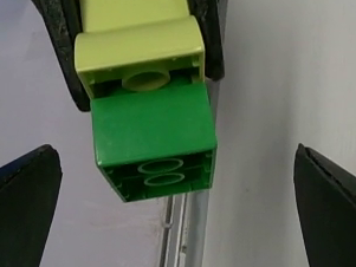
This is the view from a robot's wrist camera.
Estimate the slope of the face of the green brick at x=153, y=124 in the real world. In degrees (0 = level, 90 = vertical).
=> 29 deg
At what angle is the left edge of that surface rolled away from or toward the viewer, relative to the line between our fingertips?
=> away from the viewer by 3 deg
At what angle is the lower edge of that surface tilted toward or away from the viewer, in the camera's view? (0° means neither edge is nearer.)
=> toward the viewer by 24 deg
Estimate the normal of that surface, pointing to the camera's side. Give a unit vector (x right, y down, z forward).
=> [-0.09, -0.39, -0.92]
